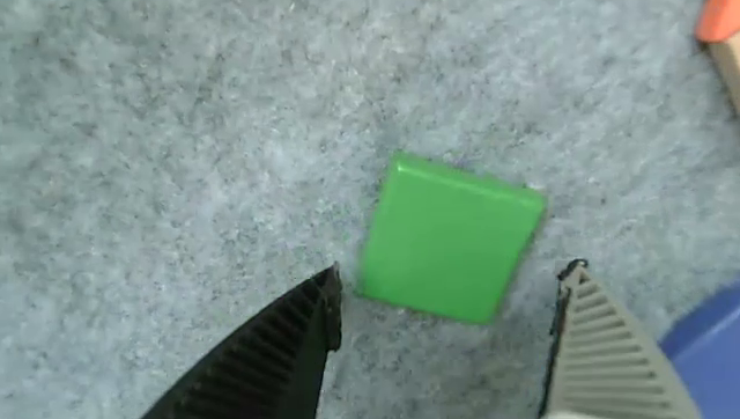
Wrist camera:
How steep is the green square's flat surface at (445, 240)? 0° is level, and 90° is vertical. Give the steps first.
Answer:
Normal (right, down, forward): x=-0.06, y=0.45, z=-0.89
Up: x=-0.02, y=0.41, z=-0.91
Result: 3°
